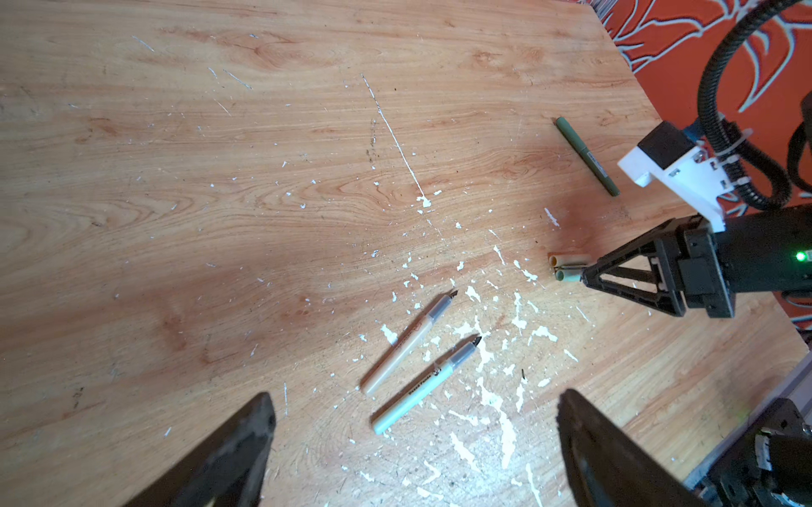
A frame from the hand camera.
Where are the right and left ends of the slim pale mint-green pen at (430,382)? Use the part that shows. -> (481,338) and (374,430)
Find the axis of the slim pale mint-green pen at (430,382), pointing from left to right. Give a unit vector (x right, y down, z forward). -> x=0.81, y=-0.45, z=0.38
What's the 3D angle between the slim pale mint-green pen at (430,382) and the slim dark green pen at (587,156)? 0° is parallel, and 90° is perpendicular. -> 87°.
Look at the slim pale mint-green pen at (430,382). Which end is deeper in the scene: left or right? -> Right.
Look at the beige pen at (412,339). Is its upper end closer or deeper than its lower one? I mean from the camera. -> Deeper.
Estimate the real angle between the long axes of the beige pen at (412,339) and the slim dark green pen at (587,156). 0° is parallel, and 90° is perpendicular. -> 82°.
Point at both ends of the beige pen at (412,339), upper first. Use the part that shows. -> (456,290) and (363,392)
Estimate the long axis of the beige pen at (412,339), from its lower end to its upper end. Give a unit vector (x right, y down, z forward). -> x=0.70, y=-0.60, z=0.38
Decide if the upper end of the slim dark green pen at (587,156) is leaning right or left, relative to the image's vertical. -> Left.
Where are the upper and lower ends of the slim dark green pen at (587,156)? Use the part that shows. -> (557,118) and (617,195)
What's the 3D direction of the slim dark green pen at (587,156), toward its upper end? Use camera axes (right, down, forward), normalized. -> x=-0.57, y=-0.82, z=0.12
